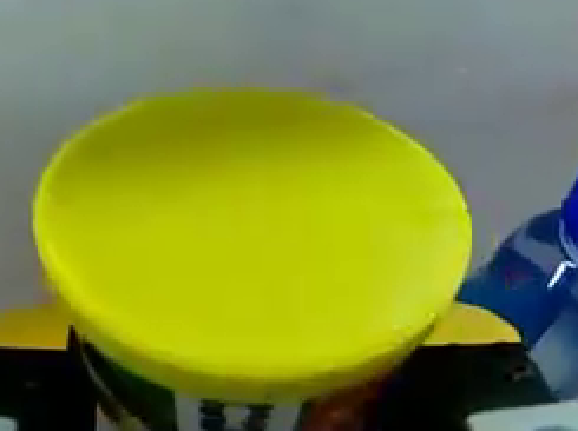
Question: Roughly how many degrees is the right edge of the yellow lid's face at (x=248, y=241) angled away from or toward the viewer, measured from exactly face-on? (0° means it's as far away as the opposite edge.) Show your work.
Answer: Normal (right, down, forward): x=0.14, y=-0.70, z=-0.70
Result: 7° away from the viewer.

